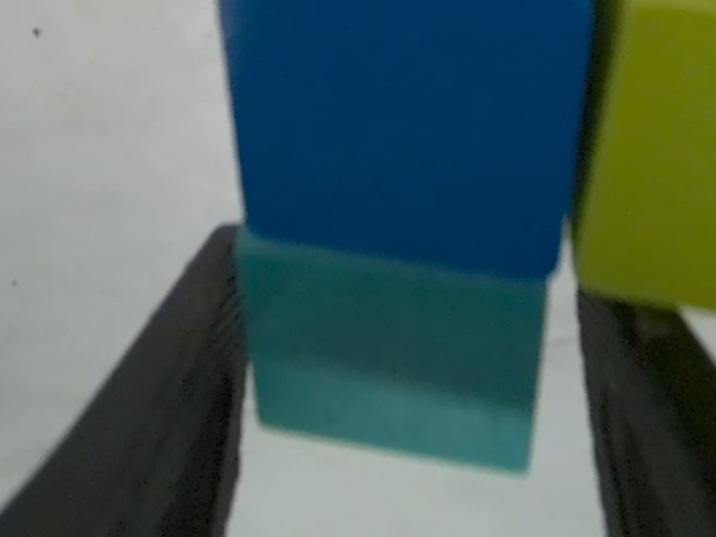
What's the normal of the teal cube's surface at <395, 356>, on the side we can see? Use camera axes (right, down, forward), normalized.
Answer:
[-0.19, 0.75, -0.63]
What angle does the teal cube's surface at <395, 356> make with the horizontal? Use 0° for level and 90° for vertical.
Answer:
4°
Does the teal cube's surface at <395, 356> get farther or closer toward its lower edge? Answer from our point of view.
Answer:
farther
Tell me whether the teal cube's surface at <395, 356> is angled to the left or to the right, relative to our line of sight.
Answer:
left
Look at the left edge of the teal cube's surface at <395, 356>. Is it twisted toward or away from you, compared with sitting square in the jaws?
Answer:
away
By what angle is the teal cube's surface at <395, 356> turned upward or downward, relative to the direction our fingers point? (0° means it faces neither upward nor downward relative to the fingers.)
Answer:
up by 5°
